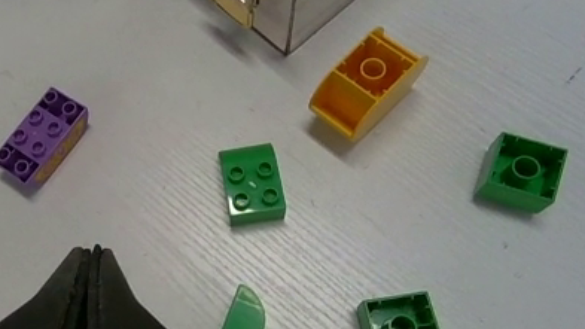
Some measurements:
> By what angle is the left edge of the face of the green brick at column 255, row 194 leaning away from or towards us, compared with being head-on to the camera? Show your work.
Normal (right, down, forward): [0.06, -0.40, -0.91]
Result: 1° towards us
